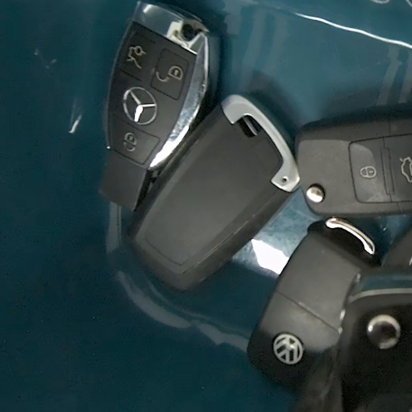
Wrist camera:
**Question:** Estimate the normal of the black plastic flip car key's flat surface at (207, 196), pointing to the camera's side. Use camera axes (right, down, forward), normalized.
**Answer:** [-0.50, 0.26, -0.82]

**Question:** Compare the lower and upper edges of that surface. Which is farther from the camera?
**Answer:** Lower

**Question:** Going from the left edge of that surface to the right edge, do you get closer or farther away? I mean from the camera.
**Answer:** Closer

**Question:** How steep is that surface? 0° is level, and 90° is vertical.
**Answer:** 4 deg

